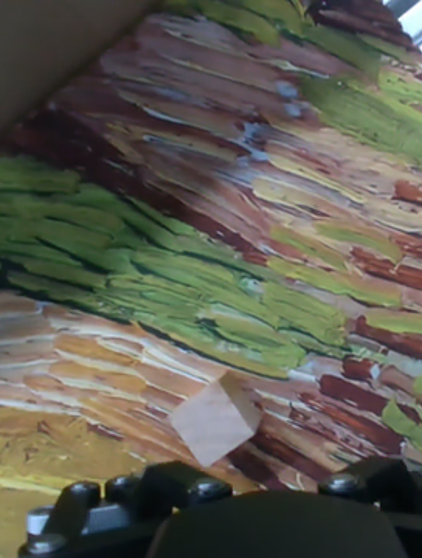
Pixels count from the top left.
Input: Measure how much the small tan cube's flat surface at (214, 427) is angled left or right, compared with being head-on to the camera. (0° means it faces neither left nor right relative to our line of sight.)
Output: 10° left
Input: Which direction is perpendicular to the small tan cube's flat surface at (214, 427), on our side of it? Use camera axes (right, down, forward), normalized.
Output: (-0.18, -0.01, -0.98)
